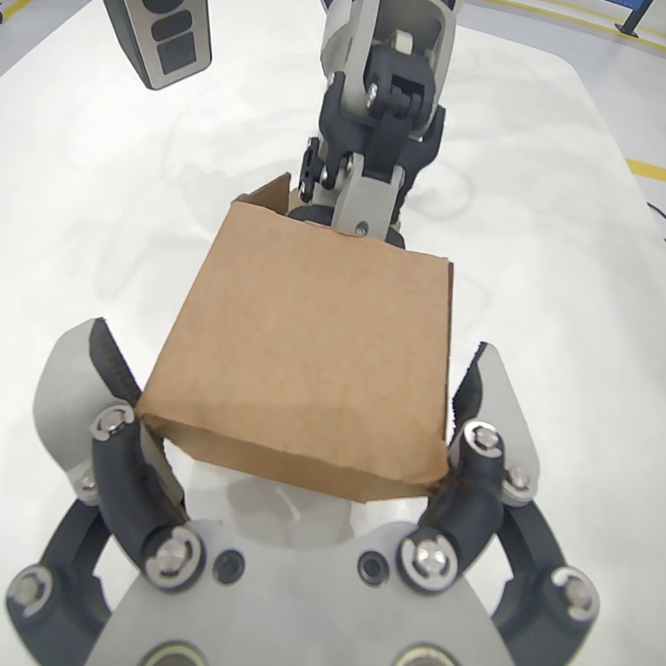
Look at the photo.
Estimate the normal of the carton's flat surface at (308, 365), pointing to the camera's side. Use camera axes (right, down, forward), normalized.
(0.19, -0.48, -0.85)
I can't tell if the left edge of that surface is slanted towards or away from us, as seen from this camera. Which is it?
towards
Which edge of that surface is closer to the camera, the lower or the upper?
lower
